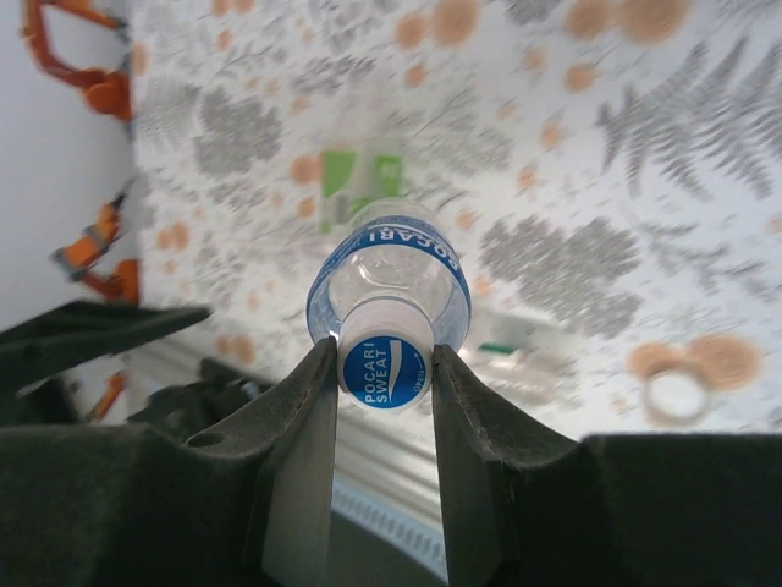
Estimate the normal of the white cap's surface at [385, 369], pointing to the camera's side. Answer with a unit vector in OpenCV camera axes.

x=0.04, y=0.30, z=-0.95

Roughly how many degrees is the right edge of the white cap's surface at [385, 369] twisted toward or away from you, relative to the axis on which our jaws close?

3° away

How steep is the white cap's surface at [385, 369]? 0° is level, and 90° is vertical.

36°

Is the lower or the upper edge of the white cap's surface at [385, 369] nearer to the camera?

upper

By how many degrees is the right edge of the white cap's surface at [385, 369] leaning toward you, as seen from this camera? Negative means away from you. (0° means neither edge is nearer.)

-2

